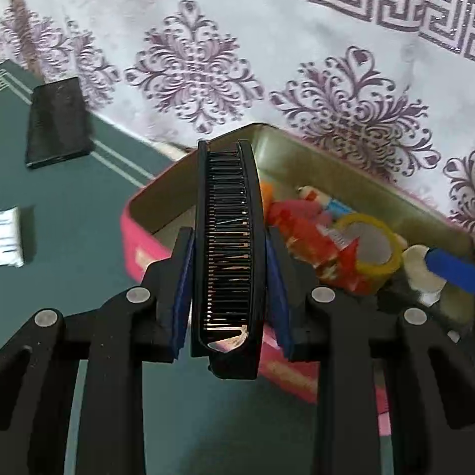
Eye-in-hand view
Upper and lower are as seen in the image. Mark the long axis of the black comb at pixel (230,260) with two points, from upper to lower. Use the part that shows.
(230,140) and (228,379)
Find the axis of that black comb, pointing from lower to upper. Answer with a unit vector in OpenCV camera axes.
x=-0.01, y=-0.91, z=0.41
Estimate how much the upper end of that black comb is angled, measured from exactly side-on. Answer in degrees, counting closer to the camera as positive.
-23
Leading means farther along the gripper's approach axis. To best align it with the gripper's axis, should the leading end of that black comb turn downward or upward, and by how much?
Turn it 36° downward
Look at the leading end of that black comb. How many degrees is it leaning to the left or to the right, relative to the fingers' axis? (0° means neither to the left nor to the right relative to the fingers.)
1° to the right
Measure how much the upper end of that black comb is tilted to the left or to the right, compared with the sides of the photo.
0°
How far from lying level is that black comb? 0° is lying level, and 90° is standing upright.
7°
